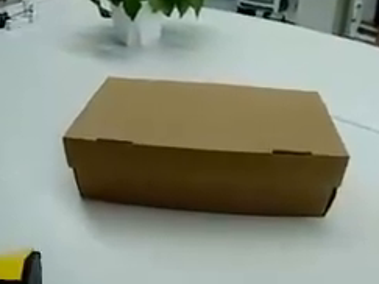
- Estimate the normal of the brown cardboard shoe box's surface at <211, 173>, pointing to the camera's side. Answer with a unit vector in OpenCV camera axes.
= x=-0.12, y=0.57, z=-0.81
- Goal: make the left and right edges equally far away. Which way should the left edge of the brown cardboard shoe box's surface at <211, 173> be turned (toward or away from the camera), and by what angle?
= turn it toward the camera by 5°
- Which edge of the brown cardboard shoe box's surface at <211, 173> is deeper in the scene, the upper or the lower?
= the lower edge
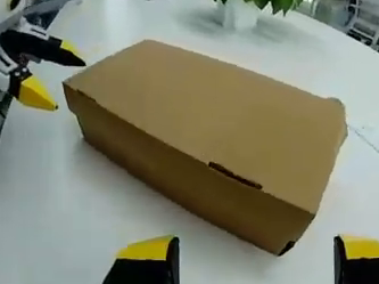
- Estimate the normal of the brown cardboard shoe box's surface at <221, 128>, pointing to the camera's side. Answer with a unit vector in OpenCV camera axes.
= x=-0.02, y=-0.72, z=-0.69
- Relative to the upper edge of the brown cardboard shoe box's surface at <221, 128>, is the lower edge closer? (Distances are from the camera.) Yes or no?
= yes
